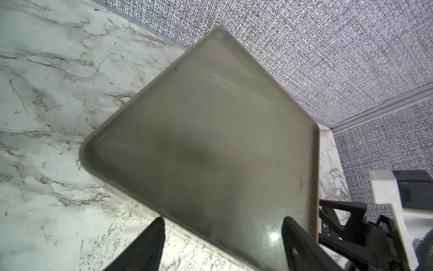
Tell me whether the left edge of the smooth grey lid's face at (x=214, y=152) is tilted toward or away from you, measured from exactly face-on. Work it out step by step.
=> Normal (right, down, forward): x=0.44, y=-0.29, z=-0.85
Result: toward me
